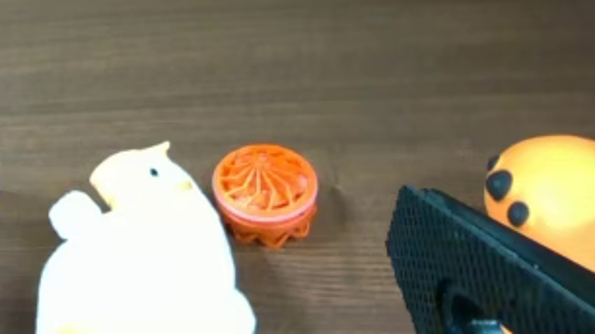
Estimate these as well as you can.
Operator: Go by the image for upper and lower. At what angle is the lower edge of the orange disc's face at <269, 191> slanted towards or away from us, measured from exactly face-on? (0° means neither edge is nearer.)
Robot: 40° towards us
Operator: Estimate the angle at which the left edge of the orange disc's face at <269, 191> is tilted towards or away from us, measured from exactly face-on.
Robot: 0°
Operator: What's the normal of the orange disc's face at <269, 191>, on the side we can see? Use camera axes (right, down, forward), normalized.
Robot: x=0.02, y=-0.67, z=-0.74
